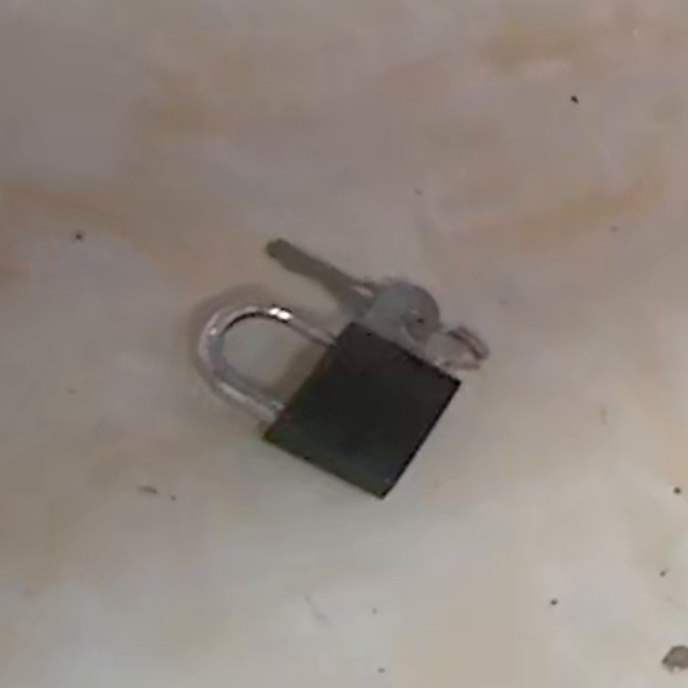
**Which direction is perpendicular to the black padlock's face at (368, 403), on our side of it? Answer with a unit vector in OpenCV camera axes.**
(0.26, -0.42, -0.87)

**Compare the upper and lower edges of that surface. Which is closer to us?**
Lower.

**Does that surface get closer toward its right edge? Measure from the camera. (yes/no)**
No.

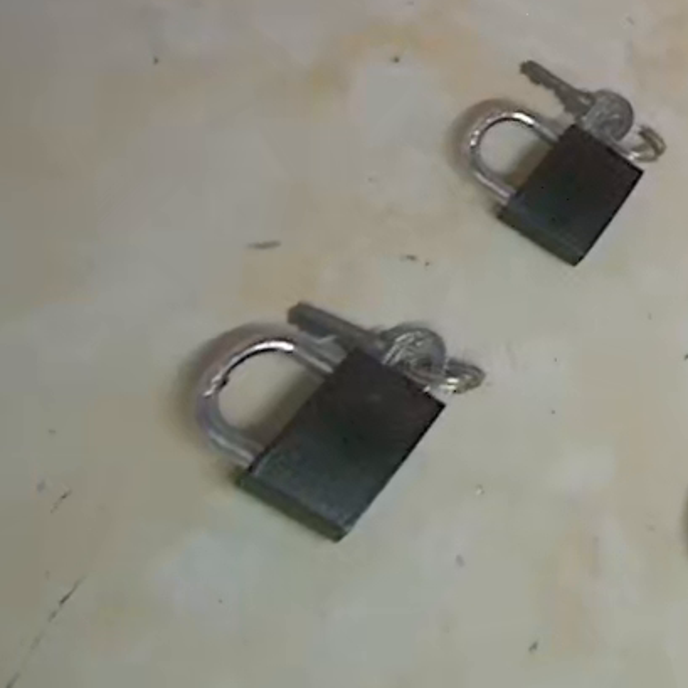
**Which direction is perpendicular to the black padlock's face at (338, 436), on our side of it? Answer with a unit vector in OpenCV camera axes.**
(0.23, -0.28, -0.93)

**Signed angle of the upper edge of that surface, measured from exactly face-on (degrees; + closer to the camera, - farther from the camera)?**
-15

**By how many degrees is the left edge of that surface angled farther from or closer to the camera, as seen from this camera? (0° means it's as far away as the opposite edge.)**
14 degrees closer.

